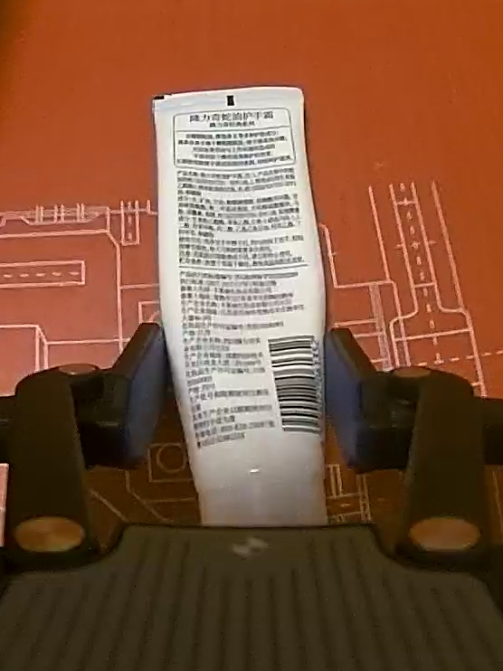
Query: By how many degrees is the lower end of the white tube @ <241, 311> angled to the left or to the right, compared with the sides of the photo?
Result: Right by 5 deg
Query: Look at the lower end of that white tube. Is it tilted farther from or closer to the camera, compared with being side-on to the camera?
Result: Closer
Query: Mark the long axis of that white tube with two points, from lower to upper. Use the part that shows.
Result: <262, 530> and <220, 90>
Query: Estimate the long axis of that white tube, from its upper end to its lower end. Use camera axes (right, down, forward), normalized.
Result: (0.10, 0.95, -0.29)
